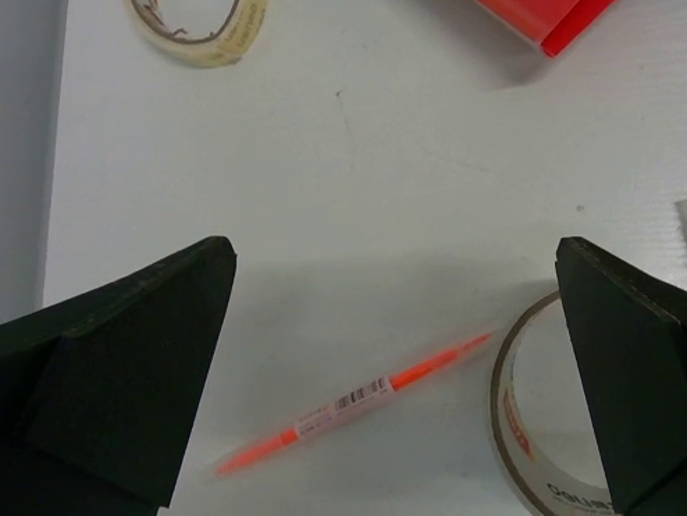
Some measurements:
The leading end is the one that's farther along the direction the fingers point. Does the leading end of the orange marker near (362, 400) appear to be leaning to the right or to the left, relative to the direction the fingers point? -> To the right
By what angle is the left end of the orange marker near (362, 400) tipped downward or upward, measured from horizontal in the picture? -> 27 degrees downward
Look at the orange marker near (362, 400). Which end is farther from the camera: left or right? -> The left end
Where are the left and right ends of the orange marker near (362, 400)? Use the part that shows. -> (216, 472) and (492, 335)
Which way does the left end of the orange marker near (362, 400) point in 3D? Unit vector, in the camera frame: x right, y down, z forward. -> (-0.83, 0.46, 0.33)
